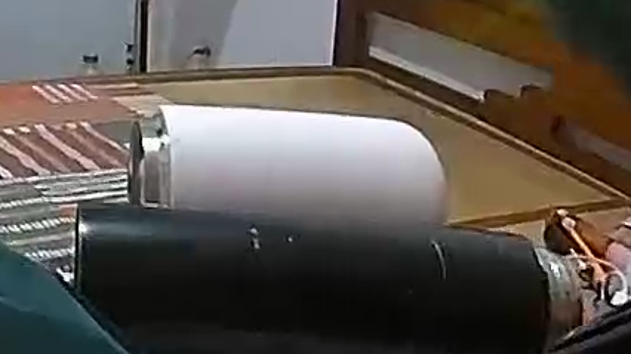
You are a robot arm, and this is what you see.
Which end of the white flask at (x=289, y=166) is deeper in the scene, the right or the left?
the right end
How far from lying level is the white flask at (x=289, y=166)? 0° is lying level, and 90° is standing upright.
2 degrees
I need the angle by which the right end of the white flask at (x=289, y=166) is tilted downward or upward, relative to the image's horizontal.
4 degrees downward
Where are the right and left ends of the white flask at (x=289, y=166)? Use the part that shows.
(x=450, y=181) and (x=127, y=156)
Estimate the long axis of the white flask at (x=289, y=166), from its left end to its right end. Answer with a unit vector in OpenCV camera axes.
[0.95, 0.05, 0.30]
